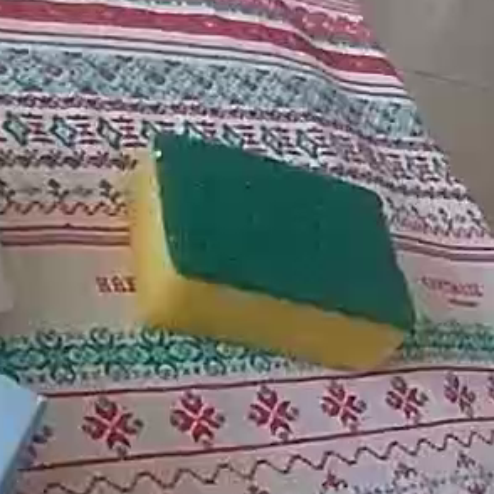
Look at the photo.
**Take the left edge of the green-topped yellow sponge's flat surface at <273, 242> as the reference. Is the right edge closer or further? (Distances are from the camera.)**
further

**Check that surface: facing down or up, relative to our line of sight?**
up

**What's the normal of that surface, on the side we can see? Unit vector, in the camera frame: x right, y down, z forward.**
x=0.46, y=-0.59, z=-0.66

